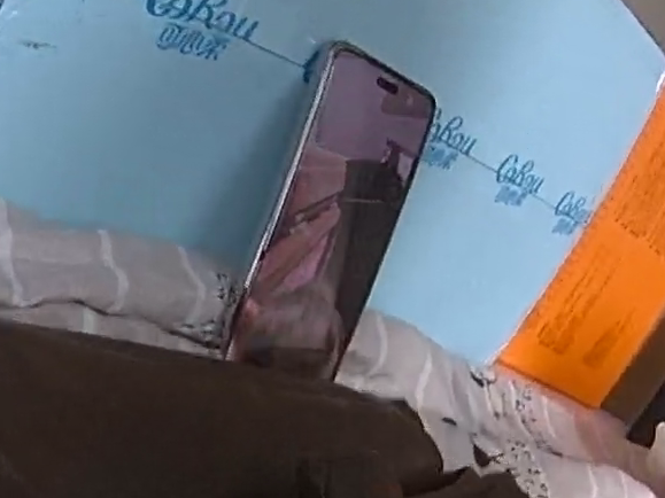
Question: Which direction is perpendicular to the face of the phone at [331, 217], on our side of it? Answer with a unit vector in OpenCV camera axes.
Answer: x=0.65, y=0.26, z=-0.72

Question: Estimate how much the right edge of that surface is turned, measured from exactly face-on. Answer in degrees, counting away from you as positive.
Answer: 42

